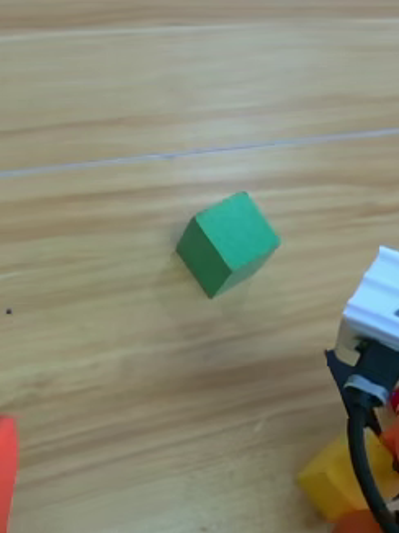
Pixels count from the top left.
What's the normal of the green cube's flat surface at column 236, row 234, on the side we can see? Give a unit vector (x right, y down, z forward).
x=0.27, y=-0.43, z=-0.86

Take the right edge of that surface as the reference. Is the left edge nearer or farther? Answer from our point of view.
Nearer.

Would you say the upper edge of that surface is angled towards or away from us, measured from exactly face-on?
Away.

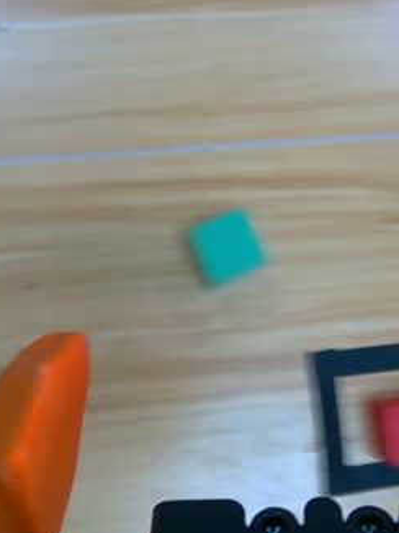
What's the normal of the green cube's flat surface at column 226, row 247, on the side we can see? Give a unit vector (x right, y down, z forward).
x=-0.01, y=-0.12, z=-0.99

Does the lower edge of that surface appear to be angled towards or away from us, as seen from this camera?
Towards.

